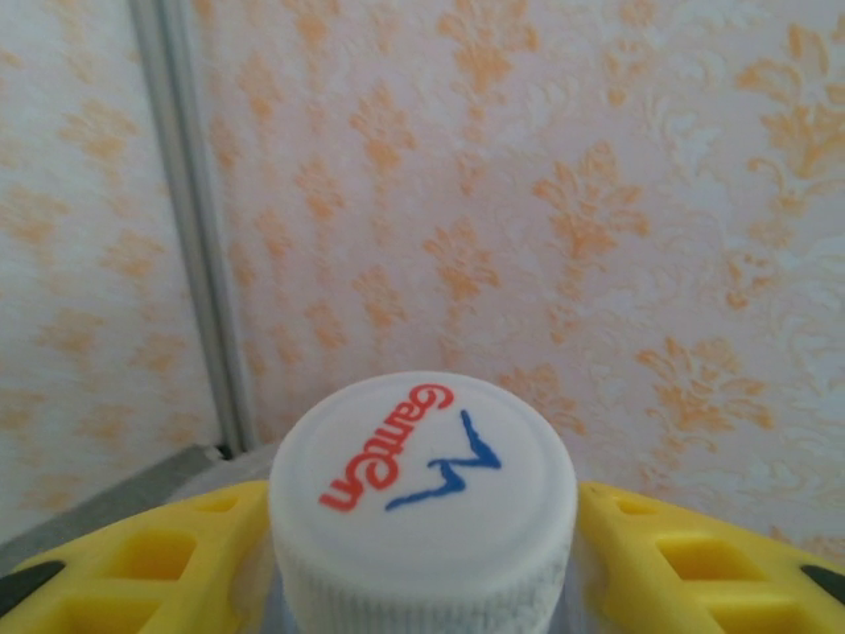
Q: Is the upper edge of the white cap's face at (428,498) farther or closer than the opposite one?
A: farther
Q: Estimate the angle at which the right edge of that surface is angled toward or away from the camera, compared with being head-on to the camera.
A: toward the camera by 1°
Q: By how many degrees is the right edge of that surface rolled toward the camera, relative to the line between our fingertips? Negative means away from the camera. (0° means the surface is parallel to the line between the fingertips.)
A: 1
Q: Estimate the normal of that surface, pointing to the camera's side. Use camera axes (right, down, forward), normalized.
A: (-0.03, -0.83, -0.56)
